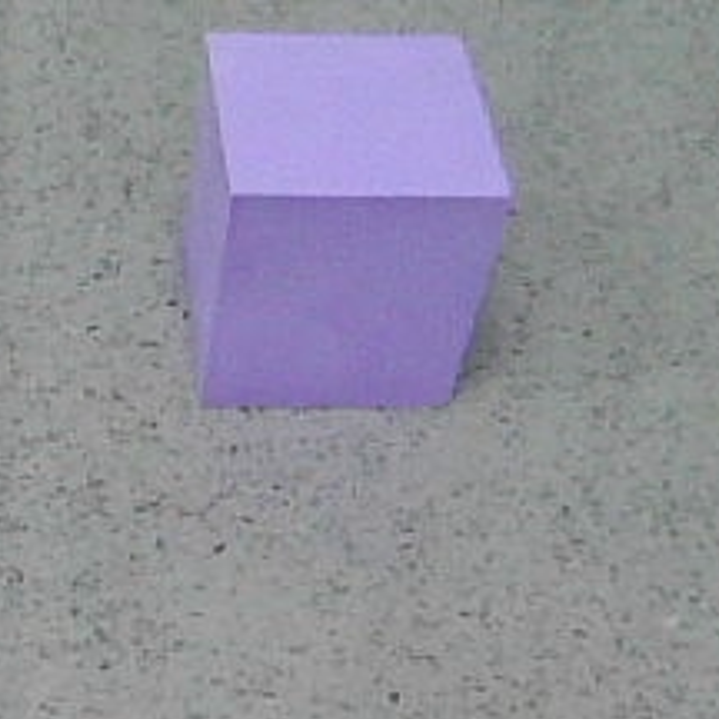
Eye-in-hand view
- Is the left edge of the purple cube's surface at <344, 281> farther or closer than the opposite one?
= closer
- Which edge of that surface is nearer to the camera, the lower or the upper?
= upper
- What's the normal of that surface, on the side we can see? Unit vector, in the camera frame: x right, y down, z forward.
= x=0.14, y=0.66, z=-0.74
